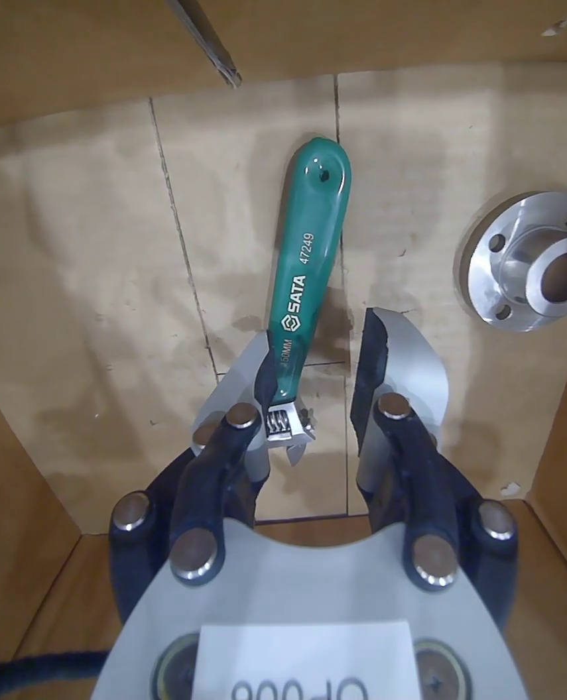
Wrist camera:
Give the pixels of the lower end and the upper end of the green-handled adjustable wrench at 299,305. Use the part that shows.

278,463 and 320,137

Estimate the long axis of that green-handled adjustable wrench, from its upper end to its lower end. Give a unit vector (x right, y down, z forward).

[-0.10, 0.86, 0.50]

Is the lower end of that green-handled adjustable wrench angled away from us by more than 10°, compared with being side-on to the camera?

yes

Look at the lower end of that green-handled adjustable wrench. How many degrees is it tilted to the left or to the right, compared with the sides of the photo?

to the left by 7°

